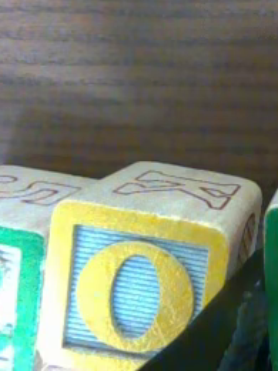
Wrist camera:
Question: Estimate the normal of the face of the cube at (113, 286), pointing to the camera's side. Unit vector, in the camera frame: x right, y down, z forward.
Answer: (-0.37, 0.20, -0.91)

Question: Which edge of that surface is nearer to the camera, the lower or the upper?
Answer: upper

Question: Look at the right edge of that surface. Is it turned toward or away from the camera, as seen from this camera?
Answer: toward

